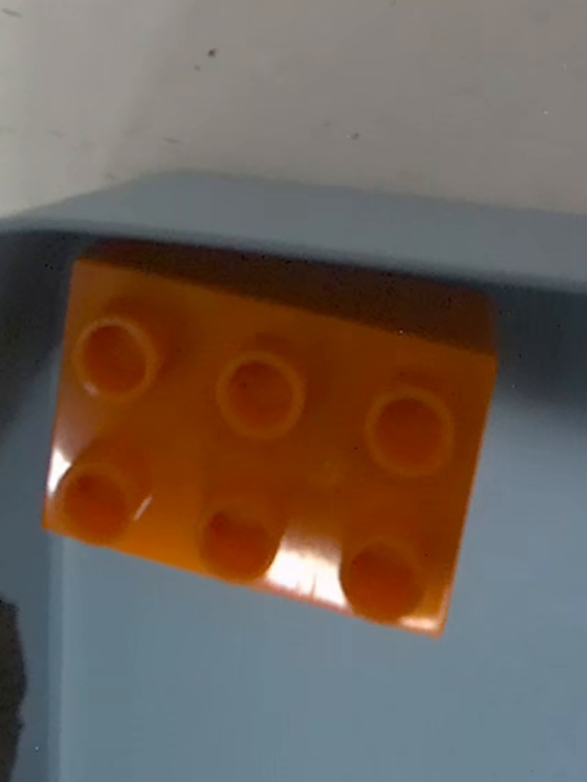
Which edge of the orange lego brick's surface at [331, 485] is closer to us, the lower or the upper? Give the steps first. Normal (right, down, forward): [-0.12, 0.43, -0.89]
Result: The upper edge
